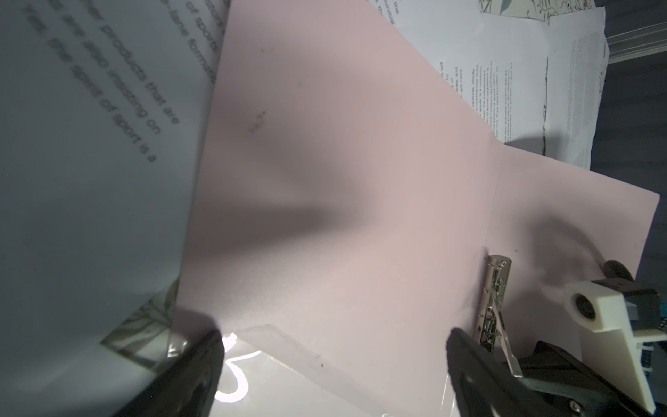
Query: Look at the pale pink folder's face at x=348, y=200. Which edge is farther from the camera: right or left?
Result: right
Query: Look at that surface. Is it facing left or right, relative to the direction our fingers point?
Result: right
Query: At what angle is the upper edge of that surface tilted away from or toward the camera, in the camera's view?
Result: 9 deg toward
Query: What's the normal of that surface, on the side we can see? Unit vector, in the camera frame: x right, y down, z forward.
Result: x=0.57, y=0.14, z=-0.81
